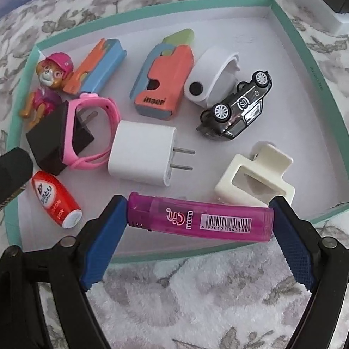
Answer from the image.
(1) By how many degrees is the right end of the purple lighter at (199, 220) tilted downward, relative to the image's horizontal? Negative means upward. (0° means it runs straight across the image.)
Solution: 7
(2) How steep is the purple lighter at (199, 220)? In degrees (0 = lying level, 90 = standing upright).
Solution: 8°.
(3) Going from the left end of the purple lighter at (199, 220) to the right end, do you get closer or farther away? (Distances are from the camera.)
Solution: Closer.
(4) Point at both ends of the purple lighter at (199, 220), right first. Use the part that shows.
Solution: (272, 226) and (126, 207)
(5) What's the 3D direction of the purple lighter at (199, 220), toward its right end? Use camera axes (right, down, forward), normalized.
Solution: (0.96, 0.11, -0.27)
